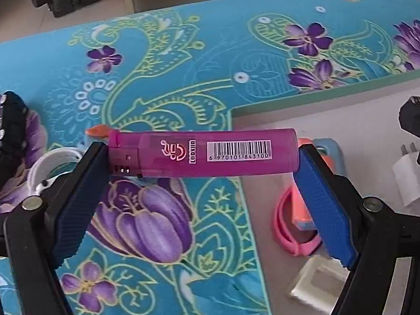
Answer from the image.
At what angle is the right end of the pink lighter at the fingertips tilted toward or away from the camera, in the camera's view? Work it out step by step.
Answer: Ends: right 298,151; left 107,152
Axis, left to right (right, down, forward): [0.99, -0.01, 0.11]
Result: 5 deg away.
